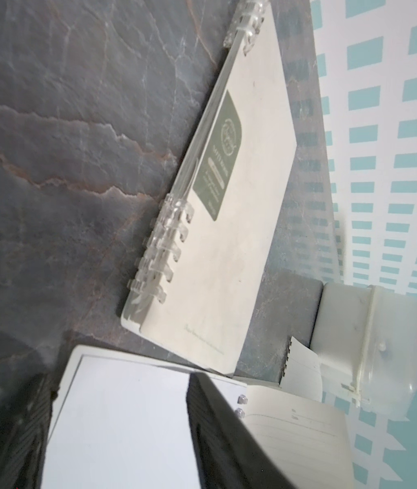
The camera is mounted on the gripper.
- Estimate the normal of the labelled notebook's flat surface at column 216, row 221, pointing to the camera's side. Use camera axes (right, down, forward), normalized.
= (0.91, 0.13, -0.41)
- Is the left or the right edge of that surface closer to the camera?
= left
